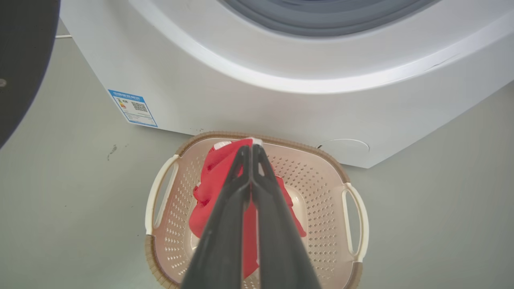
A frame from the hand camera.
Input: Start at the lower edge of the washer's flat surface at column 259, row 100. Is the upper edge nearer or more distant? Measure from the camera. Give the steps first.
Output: Normal (right, down, forward): (-0.14, 0.86, -0.50)
Result: nearer
